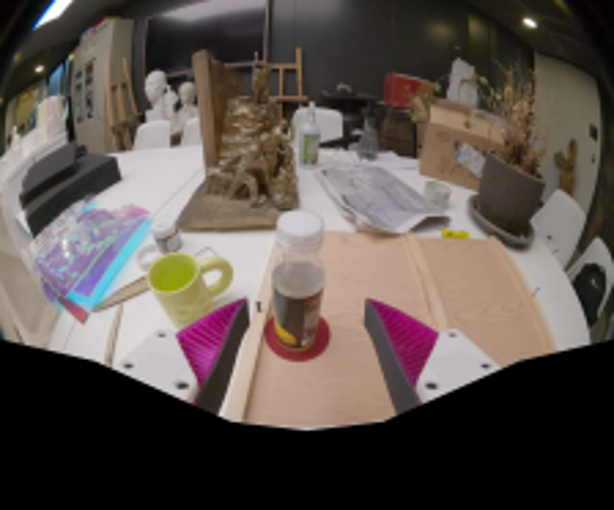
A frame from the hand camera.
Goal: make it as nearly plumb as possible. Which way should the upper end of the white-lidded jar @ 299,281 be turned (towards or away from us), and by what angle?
turn it 6° towards us

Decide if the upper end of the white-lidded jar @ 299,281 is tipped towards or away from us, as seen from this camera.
towards

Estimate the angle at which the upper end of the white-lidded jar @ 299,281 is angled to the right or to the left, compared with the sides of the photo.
4° right

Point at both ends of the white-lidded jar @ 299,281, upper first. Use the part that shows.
304,212 and 294,349

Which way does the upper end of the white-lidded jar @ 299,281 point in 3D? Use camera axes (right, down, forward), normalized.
(0.07, -0.81, -0.58)

